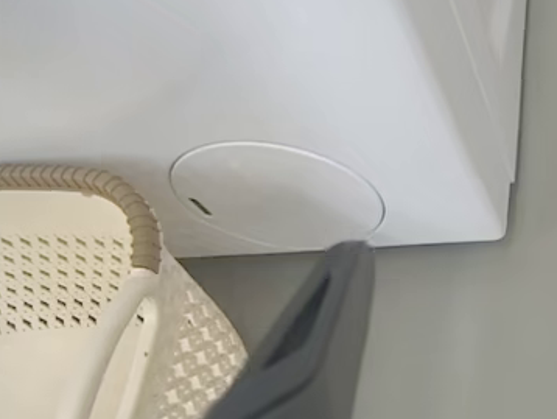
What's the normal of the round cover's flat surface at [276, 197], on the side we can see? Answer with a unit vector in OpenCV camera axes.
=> [-0.19, 0.87, -0.46]
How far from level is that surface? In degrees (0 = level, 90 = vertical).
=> 89 degrees
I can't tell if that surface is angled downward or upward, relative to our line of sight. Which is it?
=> downward
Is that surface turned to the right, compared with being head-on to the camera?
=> no
